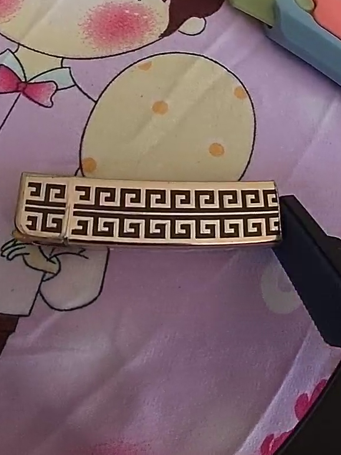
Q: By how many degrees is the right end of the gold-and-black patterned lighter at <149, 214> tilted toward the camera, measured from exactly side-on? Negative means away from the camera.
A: -8
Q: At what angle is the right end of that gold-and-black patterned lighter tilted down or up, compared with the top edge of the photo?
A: Down by 2 degrees
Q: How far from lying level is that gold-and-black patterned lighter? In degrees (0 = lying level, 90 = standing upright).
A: 2 degrees
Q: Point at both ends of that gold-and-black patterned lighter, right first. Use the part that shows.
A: <281, 214> and <16, 203>
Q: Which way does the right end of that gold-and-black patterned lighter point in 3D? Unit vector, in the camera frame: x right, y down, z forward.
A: x=0.98, y=0.04, z=0.18
